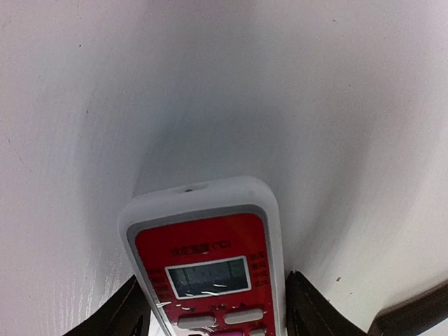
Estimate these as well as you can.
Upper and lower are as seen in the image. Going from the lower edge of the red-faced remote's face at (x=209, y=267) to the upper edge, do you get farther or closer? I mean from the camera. closer
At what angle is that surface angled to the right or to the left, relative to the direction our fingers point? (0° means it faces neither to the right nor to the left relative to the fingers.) 1° right
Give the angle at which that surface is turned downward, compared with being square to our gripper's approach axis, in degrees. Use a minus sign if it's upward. -13
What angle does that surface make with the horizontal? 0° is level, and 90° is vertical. 1°
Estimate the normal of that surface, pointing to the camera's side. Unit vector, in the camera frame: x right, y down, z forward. x=0.04, y=0.22, z=-0.97
